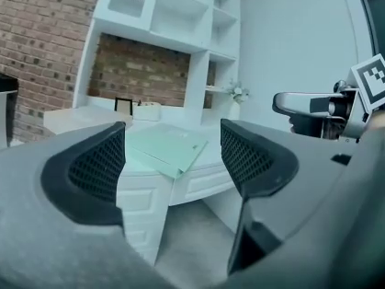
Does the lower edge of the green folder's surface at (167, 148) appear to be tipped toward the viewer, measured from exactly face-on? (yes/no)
Yes
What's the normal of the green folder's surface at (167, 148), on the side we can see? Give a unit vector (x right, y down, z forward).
[0.18, -0.90, -0.39]
